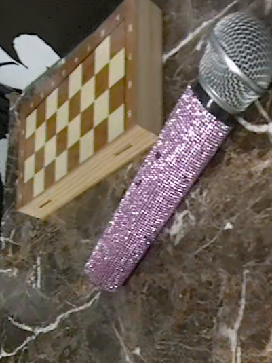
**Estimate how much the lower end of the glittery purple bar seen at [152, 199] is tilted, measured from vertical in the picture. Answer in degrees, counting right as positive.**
-32

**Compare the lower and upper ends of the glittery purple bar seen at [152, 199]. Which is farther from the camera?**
the lower end

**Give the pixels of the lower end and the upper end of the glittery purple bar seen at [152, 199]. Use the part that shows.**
[97, 286] and [210, 107]

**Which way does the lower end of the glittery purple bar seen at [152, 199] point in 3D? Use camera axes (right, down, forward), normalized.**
[-0.51, 0.74, 0.44]

